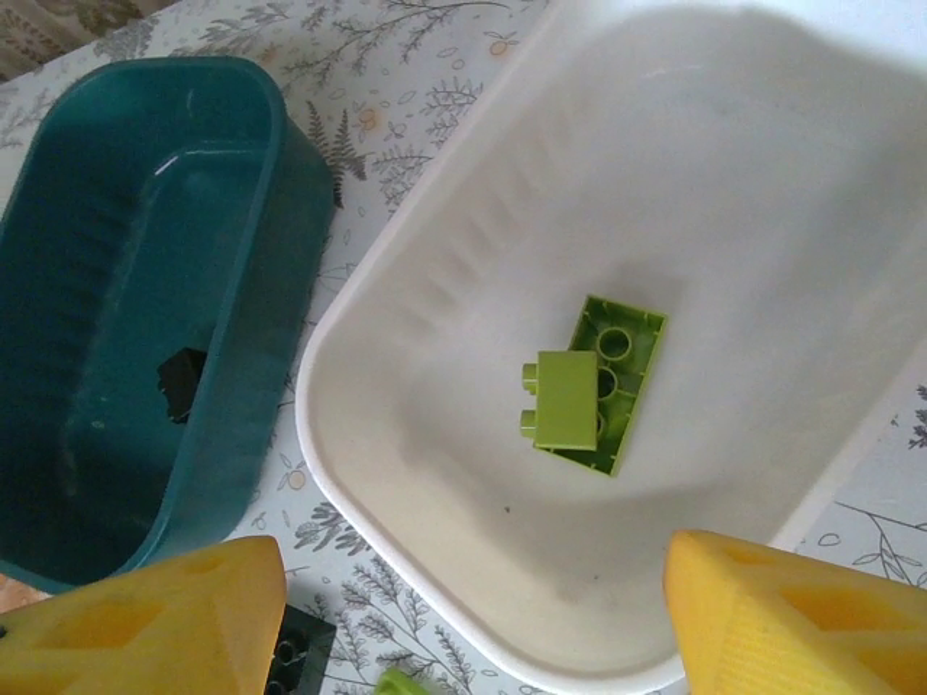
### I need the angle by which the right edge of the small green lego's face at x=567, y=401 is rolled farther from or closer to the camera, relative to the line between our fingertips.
Closer by 19 degrees.

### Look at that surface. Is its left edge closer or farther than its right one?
Farther.

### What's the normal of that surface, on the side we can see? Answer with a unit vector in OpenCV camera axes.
[-0.33, -0.22, -0.92]

